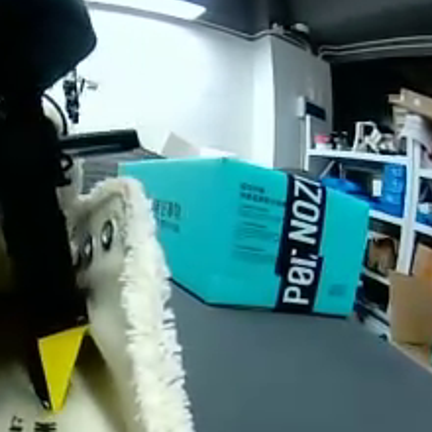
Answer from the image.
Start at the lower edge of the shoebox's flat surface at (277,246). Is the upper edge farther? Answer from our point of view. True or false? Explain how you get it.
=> Normal (right, down, forward): (0.48, 0.13, -0.87)
Result: False.
